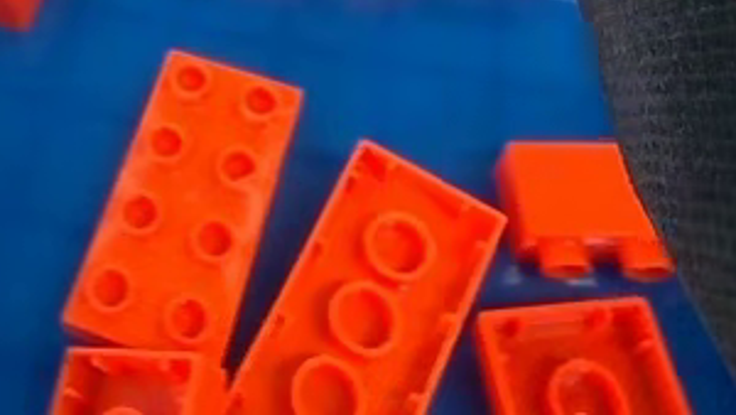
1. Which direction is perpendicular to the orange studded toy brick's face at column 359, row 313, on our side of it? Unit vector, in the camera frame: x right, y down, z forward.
x=0.09, y=-0.39, z=-0.92
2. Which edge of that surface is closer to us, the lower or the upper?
The lower edge
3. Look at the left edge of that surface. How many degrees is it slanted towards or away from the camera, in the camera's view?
Towards the camera by 5°
